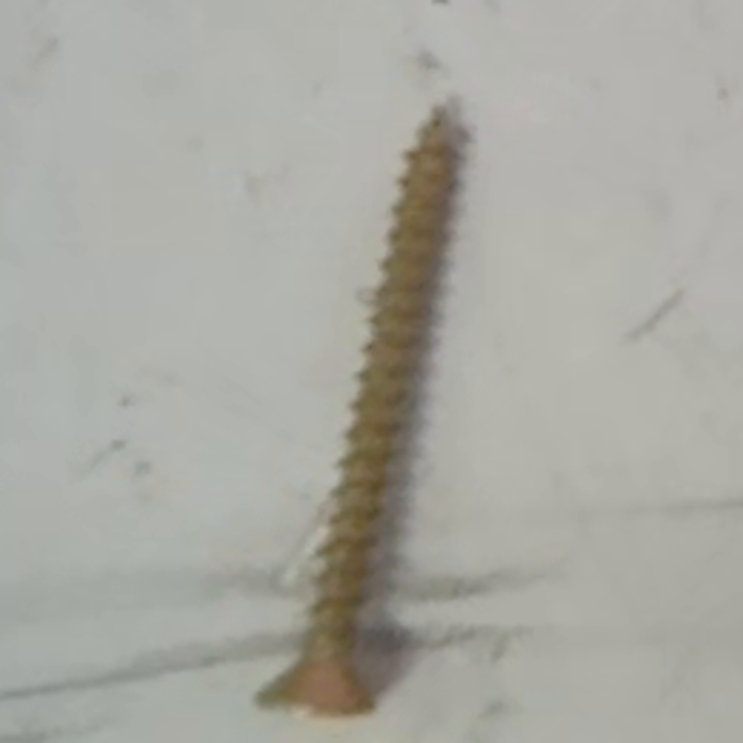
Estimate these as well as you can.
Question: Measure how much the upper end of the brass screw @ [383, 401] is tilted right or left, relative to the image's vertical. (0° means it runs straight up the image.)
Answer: right by 12 degrees

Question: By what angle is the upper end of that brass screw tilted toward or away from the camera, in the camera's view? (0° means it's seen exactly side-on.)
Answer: away by 1 degree

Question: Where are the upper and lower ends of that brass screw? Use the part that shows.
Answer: [447, 106] and [316, 715]

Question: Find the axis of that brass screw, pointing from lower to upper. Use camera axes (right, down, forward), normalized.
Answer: x=0.18, y=-0.98, z=0.03

